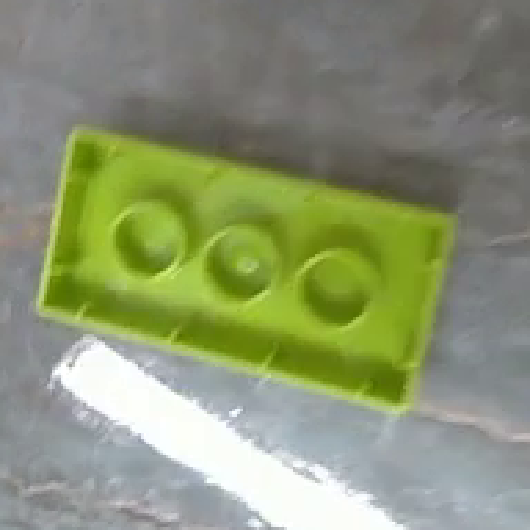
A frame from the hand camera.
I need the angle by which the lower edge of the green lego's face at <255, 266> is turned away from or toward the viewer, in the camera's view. 9 degrees away from the viewer
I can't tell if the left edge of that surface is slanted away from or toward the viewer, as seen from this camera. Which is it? Away from the viewer
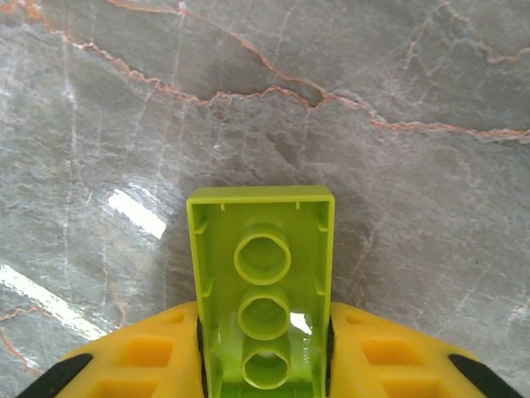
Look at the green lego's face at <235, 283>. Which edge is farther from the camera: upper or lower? The lower edge
